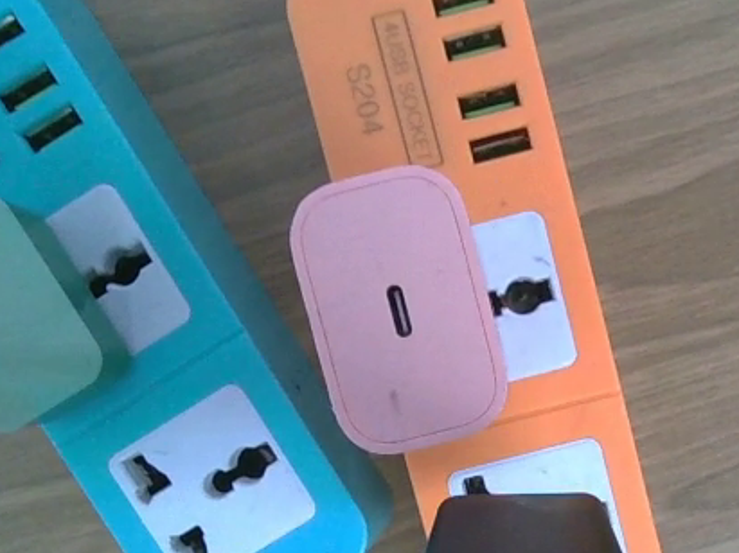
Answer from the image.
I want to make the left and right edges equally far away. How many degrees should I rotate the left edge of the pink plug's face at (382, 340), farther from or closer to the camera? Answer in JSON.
{"turn": "closer", "degrees": 10}
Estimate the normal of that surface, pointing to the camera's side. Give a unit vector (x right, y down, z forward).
x=-0.19, y=-0.09, z=-0.98
